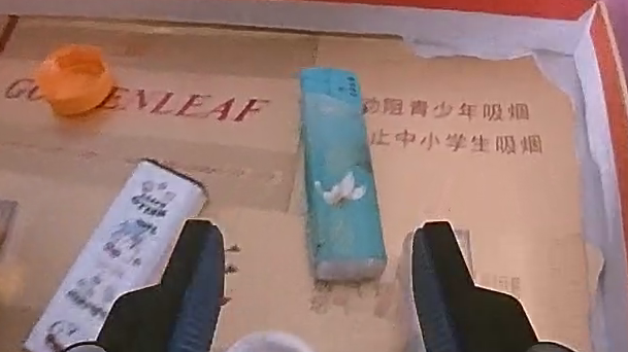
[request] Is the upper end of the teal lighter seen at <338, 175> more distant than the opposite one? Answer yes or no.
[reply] yes
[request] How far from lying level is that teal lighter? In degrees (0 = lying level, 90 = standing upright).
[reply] 2°
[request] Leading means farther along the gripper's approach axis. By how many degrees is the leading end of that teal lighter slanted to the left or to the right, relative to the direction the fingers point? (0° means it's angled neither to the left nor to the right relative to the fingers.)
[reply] to the left by 5°
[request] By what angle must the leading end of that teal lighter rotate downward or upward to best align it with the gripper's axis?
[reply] turn it downward by 33°
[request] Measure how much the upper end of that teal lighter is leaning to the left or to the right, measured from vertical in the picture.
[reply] to the left by 6°
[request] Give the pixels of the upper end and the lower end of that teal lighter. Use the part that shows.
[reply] <326, 66> and <350, 283>
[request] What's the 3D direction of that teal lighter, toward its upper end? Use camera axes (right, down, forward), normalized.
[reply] x=-0.07, y=-0.84, z=0.54
